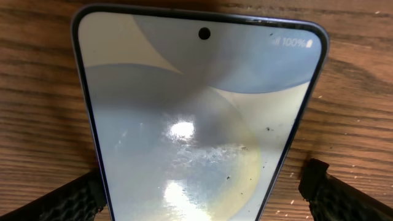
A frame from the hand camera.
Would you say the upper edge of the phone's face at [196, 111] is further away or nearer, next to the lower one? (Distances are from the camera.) Nearer.
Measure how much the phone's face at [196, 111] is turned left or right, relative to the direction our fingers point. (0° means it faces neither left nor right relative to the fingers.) Right by 2°.
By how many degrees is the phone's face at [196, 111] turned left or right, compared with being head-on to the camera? Right by 2°.
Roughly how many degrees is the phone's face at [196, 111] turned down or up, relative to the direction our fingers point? Down by 5°.
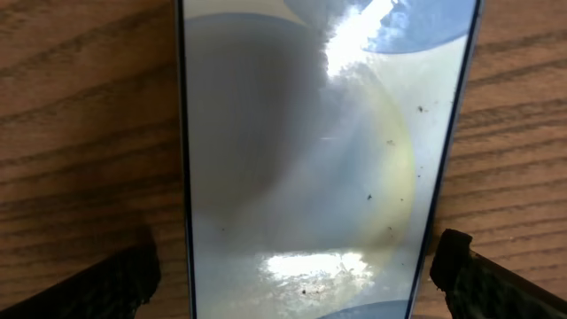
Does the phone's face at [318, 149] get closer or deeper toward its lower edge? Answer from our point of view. Deeper.
